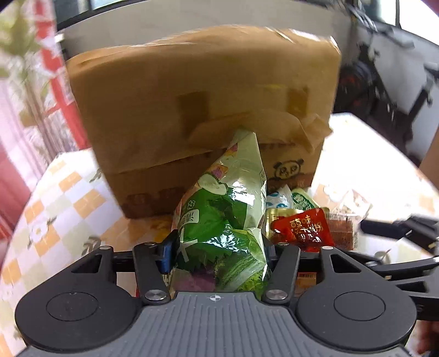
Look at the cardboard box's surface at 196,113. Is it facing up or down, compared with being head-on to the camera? Down
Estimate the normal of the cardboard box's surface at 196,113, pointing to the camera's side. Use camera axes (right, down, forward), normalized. [0.20, 0.67, -0.72]
